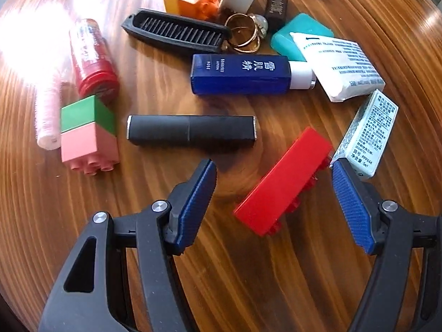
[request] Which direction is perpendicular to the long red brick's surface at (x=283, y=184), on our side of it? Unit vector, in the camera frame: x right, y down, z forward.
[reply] (-0.03, -0.17, -0.98)
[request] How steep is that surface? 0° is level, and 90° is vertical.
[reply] 1°
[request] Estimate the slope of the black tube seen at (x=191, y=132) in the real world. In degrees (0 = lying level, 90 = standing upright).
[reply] 0°
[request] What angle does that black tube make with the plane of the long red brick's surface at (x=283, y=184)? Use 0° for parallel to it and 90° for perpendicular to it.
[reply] 2°
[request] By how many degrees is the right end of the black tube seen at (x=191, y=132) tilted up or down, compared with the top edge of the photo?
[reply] Down by 2°
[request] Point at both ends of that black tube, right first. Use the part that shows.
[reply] (x=256, y=133) and (x=126, y=129)
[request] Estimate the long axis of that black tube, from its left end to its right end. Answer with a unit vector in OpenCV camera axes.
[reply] (1.00, 0.00, -0.05)
